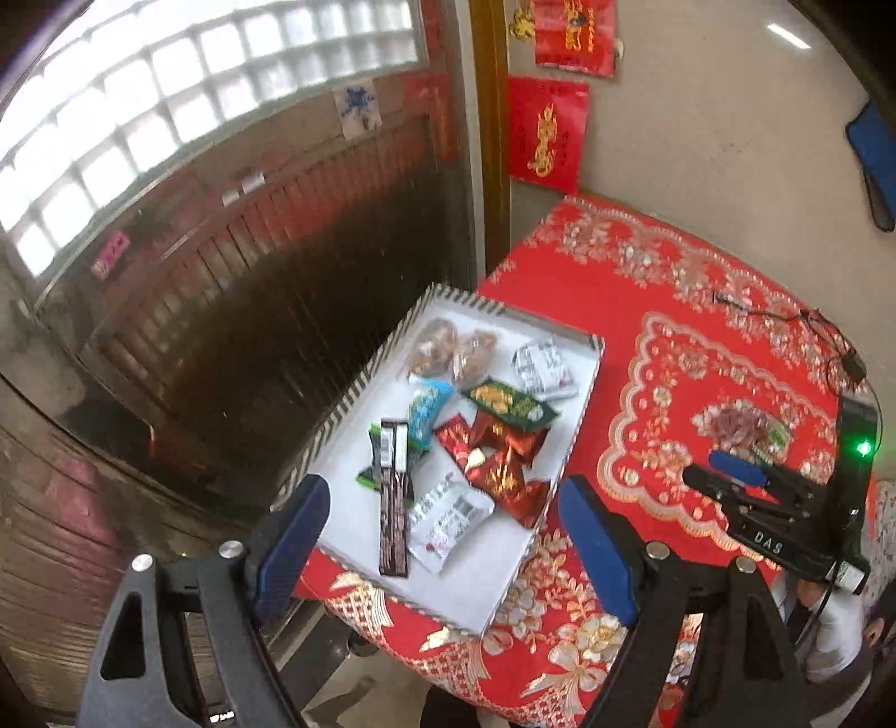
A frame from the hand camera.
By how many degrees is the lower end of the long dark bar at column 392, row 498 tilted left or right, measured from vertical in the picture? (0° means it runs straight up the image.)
0 deg
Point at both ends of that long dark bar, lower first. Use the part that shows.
column 393, row 577 and column 394, row 420
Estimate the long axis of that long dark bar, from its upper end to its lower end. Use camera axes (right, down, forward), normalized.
(0.00, 0.95, -0.33)
